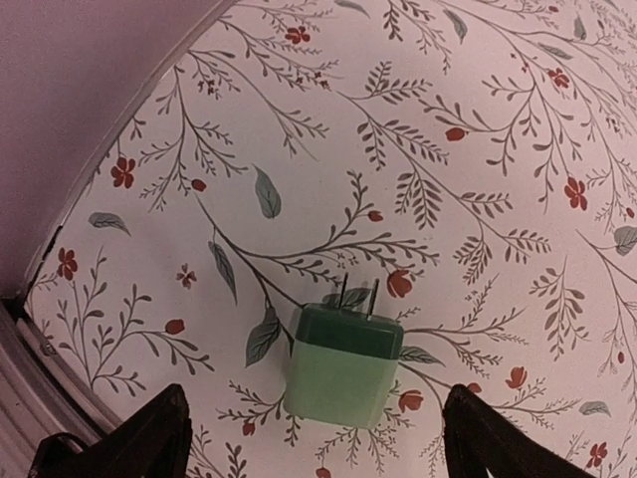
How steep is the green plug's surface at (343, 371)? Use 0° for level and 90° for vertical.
3 degrees
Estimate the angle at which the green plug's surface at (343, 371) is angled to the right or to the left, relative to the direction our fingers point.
3 degrees to the left
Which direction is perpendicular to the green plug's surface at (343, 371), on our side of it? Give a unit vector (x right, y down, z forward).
(-0.04, -0.06, -1.00)
